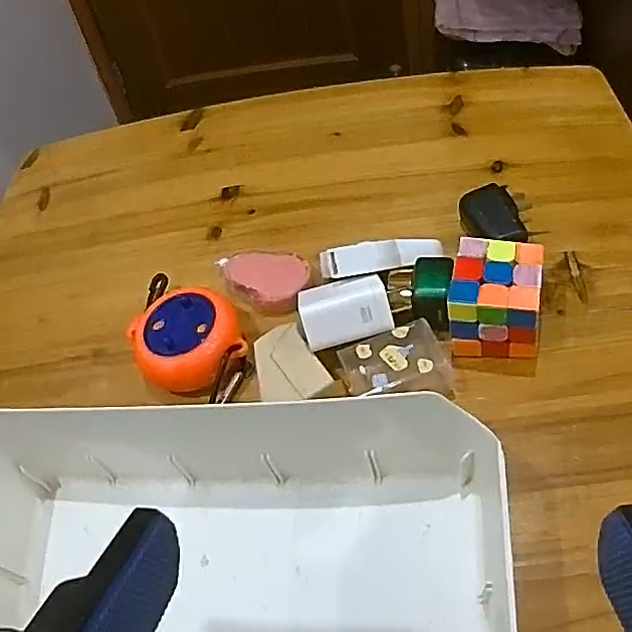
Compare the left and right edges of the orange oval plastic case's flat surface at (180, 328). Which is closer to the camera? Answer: the right edge
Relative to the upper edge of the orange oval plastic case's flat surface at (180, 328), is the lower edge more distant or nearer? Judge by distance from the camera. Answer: nearer
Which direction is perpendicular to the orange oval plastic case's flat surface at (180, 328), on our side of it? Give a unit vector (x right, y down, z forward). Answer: (-0.20, -0.62, -0.76)
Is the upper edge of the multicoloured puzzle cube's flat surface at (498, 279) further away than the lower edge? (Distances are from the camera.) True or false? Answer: true
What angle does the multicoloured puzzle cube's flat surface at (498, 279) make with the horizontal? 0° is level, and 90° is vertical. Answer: 1°
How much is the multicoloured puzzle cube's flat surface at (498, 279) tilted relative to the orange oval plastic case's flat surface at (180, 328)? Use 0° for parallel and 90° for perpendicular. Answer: 3°
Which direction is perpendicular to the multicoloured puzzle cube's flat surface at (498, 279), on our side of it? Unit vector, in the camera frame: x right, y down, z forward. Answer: (-0.20, -0.58, -0.79)
